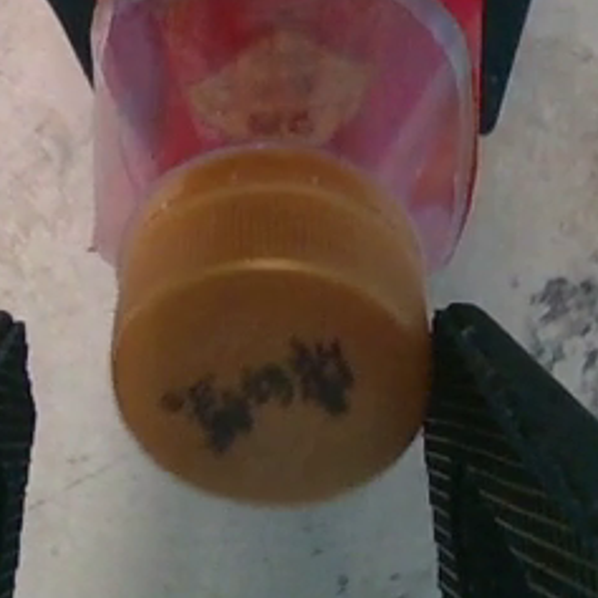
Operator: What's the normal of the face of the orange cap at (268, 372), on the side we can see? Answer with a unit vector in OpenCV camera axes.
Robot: x=0.04, y=0.54, z=-0.84
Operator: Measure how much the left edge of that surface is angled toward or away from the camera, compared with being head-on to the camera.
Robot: 1° toward
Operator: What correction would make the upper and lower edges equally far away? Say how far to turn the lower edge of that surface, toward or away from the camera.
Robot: turn it 36° toward the camera
